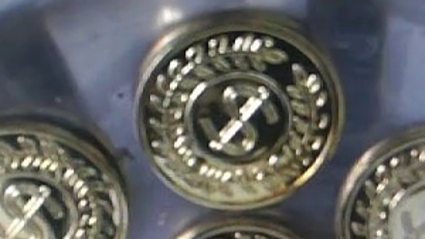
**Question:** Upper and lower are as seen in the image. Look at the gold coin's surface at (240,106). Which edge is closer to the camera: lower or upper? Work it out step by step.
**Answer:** Normal (right, down, forward): (0.01, 0.35, -0.94)
Result: Upper.

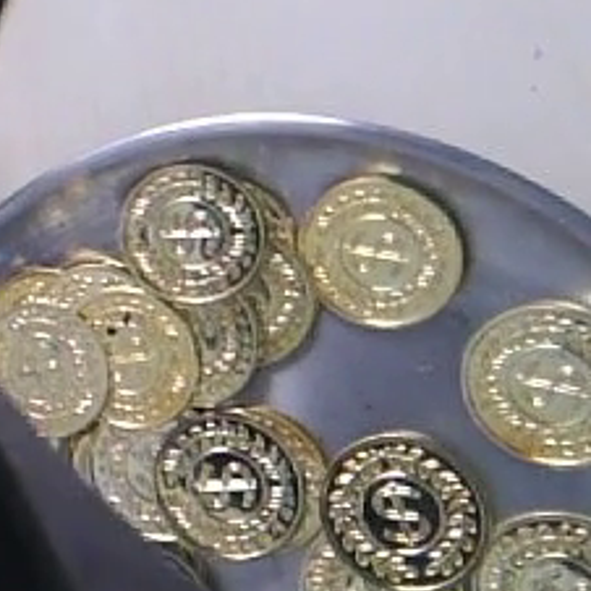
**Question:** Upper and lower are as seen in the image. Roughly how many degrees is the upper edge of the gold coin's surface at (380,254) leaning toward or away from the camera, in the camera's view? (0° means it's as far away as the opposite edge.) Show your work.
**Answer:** Normal (right, down, forward): (-0.15, 0.11, -0.98)
Result: Toward by 5 degrees.

